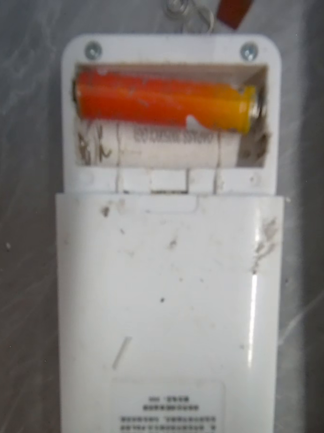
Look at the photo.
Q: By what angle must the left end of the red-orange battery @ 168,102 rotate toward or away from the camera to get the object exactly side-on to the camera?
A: Turn it toward the camera by 5°
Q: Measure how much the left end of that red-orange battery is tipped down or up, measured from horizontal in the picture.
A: Up by 7°
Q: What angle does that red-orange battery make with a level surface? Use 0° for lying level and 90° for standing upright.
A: 6°
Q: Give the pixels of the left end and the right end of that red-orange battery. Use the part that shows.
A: 73,91 and 261,114
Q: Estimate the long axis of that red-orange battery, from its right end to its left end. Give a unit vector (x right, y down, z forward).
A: x=-0.99, y=-0.12, z=0.07
